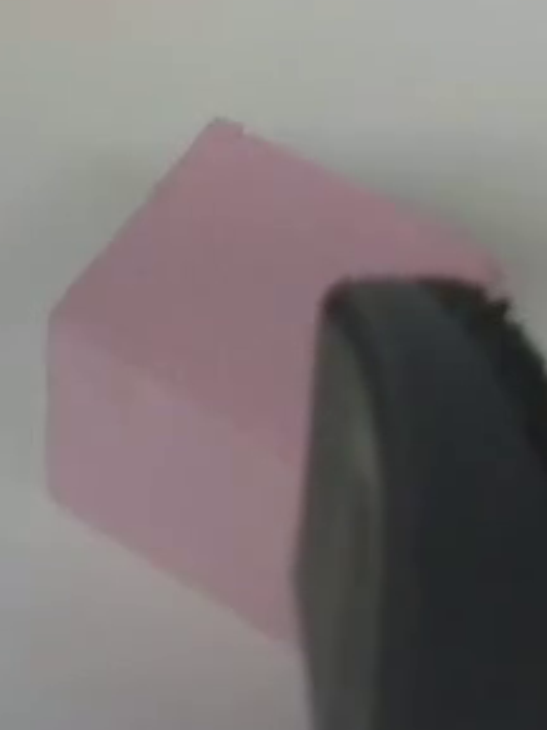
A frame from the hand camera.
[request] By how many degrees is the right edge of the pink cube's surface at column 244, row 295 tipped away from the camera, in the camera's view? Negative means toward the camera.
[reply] 1
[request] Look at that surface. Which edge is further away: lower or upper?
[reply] upper
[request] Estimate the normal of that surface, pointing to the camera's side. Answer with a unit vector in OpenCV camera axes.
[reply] [0.03, -0.60, -0.80]
